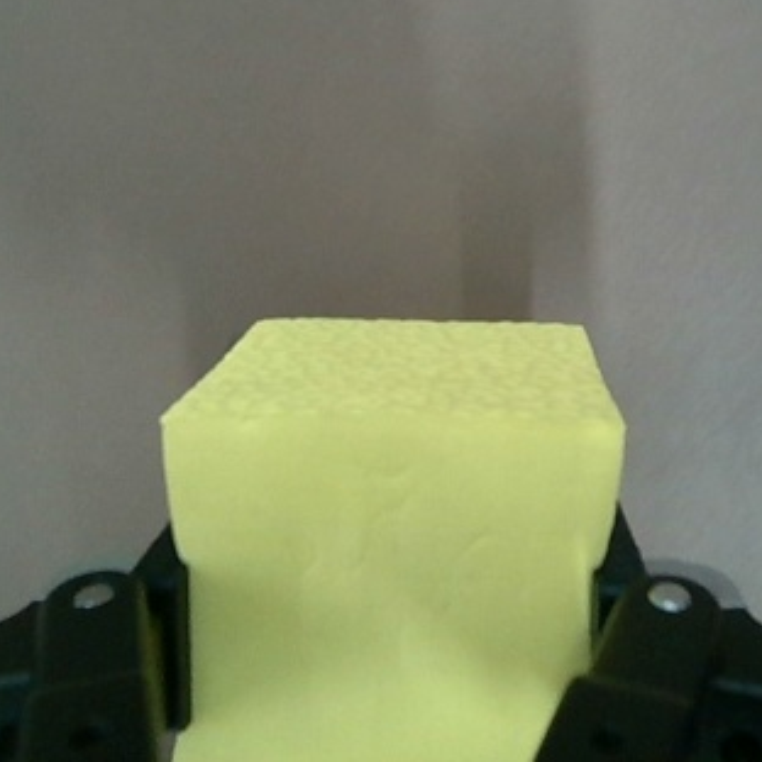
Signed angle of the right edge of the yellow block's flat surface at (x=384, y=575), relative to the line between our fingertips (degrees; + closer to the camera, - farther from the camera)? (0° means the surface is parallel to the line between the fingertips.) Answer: 1
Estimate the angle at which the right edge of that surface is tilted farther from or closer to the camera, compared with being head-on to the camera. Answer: 6° closer.
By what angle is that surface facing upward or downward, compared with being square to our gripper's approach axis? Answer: 2° down.
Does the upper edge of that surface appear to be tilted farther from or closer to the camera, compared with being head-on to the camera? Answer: Closer.
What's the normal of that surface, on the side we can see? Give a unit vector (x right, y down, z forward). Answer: (-0.11, 0.32, -0.94)
